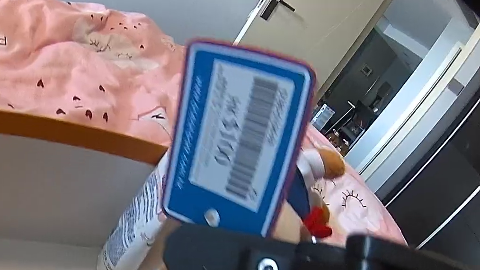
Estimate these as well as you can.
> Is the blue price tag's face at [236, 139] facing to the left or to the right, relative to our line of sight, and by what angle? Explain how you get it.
Normal (right, down, forward): x=-0.29, y=0.02, z=-0.96
Result: 18° left
